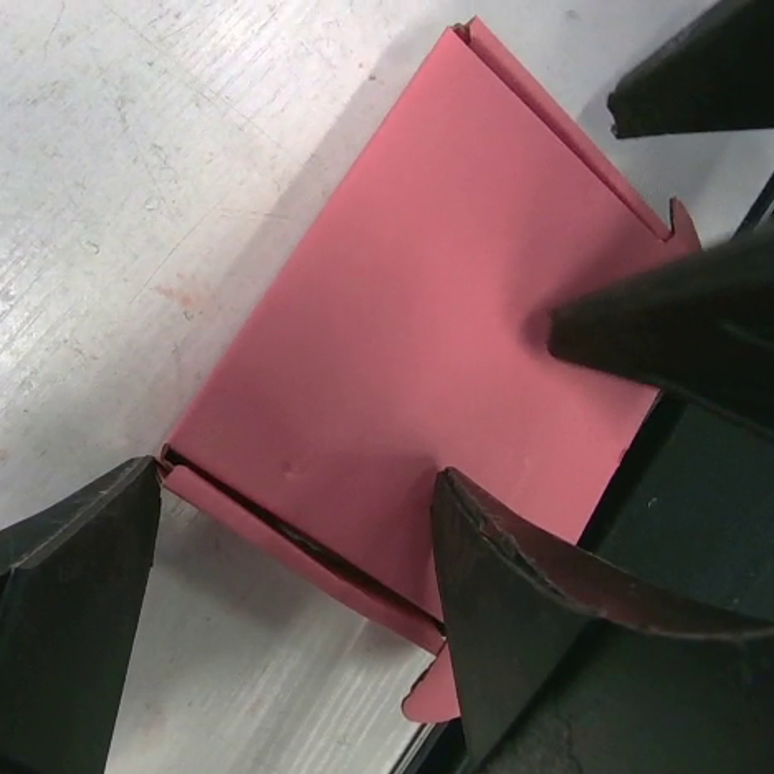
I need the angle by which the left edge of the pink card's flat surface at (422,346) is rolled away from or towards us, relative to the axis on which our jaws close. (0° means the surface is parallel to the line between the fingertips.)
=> 16 deg towards us
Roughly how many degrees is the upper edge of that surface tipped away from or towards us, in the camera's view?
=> 5 deg away from us
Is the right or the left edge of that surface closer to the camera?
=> The left edge
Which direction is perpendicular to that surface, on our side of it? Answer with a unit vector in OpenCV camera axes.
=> x=0.37, y=-0.02, z=-0.93
